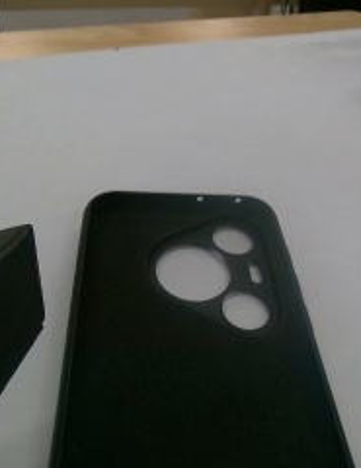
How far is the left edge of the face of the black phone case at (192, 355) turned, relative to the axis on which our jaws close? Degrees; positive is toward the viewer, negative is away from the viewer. 8
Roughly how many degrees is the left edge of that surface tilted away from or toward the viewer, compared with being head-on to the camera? Toward by 7 degrees
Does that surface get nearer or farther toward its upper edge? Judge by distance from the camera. Farther
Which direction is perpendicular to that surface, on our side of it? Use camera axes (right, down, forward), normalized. [0.10, -0.69, -0.72]
